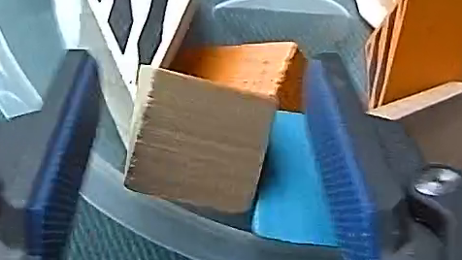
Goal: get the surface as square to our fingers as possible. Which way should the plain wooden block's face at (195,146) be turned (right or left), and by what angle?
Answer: Turn it right by 2°.
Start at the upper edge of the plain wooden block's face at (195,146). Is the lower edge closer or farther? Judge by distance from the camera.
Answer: Farther.
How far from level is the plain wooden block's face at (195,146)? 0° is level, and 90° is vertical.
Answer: 38°.
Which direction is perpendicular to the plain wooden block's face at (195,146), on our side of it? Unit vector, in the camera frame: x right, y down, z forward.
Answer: [0.03, 0.22, -0.98]
